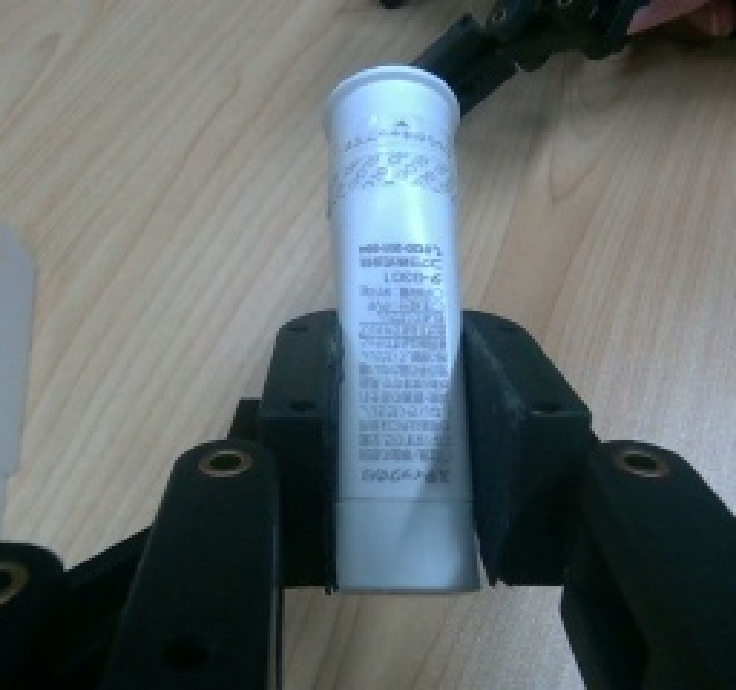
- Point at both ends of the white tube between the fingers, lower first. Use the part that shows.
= x=412, y=591 and x=385, y=66
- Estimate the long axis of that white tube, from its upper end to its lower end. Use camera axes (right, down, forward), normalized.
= x=0.03, y=0.93, z=-0.35
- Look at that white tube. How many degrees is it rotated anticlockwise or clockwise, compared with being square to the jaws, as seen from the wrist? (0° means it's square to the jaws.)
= 1 deg anticlockwise.
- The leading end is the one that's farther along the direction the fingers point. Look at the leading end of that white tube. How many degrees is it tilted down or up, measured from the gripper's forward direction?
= 51 deg up.
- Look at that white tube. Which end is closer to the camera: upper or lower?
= The lower end.
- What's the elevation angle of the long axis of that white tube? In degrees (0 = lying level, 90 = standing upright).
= 10 deg.
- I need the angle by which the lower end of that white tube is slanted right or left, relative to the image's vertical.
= 3 deg right.
